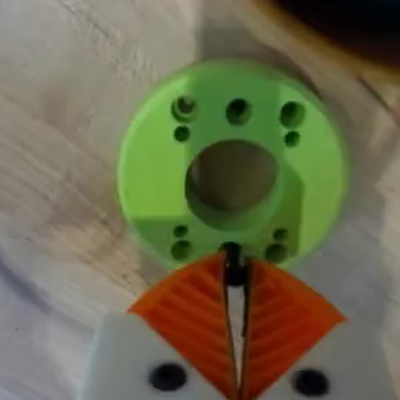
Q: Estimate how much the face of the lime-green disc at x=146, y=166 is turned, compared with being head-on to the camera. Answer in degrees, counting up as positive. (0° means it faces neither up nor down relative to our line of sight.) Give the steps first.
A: Normal (right, down, forward): (0.00, 0.43, -0.90)
Result: -22
